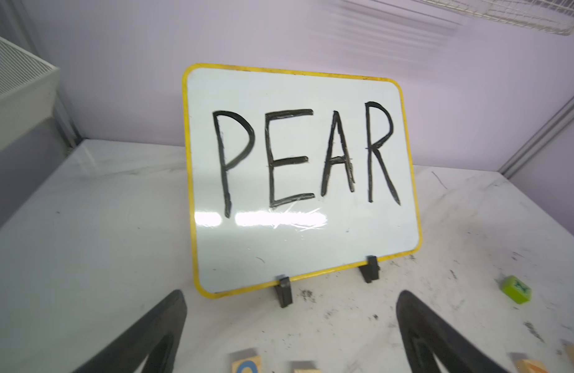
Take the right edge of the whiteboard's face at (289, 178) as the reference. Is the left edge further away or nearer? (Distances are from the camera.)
nearer
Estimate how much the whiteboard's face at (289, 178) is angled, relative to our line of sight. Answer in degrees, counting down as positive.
-8
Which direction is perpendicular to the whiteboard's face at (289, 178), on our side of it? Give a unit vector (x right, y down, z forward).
[0.26, -0.10, -0.96]
